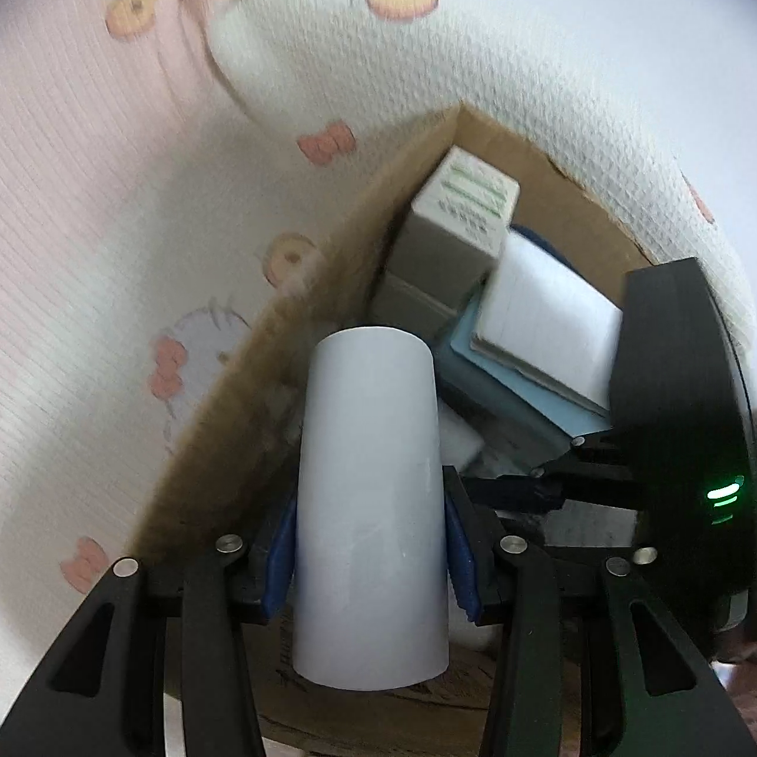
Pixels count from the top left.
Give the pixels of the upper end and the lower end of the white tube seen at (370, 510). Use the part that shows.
(368, 327) and (374, 690)
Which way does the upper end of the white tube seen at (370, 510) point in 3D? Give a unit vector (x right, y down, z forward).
x=-0.02, y=-0.89, z=0.46
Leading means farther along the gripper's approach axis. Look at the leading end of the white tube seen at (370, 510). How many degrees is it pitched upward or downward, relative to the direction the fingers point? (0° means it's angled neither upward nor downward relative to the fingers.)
Up by 49 degrees
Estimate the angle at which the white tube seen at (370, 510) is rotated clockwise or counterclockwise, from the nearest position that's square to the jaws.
CCW by 1 degree
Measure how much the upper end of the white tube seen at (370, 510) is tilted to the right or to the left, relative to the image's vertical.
Left by 1 degree
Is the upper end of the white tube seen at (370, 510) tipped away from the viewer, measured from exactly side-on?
Yes
